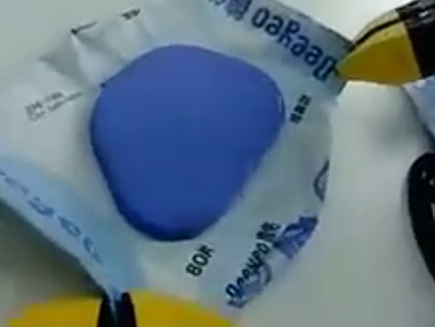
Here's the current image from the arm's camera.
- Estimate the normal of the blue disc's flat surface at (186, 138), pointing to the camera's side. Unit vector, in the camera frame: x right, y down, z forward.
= x=0.43, y=-0.45, z=-0.78
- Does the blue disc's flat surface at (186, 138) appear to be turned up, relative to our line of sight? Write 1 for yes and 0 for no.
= 1
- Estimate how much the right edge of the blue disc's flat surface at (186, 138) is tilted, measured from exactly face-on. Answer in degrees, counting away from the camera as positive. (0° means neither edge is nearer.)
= 25
